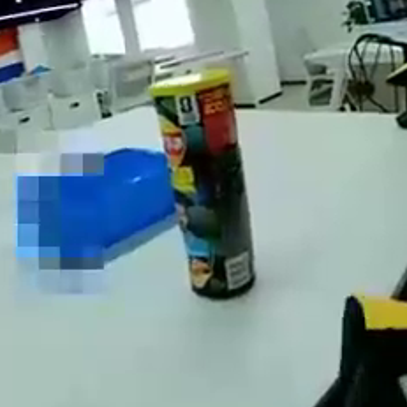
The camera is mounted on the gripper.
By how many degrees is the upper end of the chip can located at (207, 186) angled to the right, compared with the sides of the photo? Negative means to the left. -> -13
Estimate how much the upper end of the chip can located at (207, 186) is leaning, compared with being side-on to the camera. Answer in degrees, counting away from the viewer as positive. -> -24
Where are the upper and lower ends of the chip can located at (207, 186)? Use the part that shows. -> (181, 77) and (230, 297)
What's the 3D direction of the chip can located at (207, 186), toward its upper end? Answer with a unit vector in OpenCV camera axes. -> x=-0.21, y=-0.89, z=-0.41
